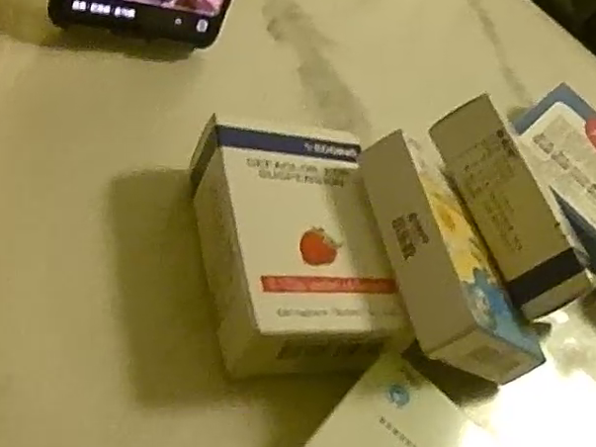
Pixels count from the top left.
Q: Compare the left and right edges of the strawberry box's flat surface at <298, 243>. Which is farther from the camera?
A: The right edge.
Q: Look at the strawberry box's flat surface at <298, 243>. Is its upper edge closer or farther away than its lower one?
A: Farther away.
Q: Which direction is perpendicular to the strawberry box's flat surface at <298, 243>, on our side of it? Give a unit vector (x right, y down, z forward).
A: x=0.39, y=-0.59, z=-0.71
